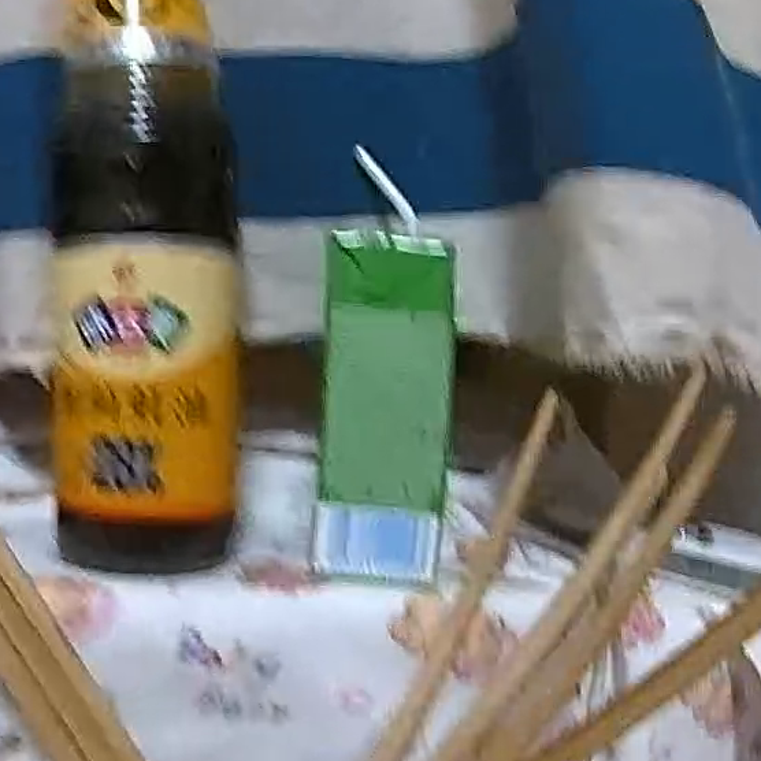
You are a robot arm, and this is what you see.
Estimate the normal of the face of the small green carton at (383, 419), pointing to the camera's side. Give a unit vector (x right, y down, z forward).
(0.08, 0.02, -1.00)
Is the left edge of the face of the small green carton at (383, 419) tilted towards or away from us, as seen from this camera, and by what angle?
5° towards us
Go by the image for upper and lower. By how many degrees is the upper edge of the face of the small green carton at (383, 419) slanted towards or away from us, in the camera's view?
4° towards us
